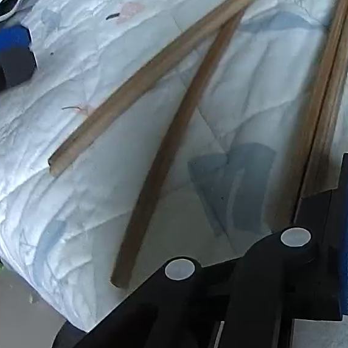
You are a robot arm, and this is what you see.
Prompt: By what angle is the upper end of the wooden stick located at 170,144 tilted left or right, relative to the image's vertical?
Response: Right by 24°.

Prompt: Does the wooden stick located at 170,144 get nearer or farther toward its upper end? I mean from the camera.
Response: Farther.

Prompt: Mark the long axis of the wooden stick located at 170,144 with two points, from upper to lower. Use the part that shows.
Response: 240,6 and 118,287

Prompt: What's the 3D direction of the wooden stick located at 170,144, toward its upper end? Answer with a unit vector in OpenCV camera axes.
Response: (0.38, -0.86, 0.33)

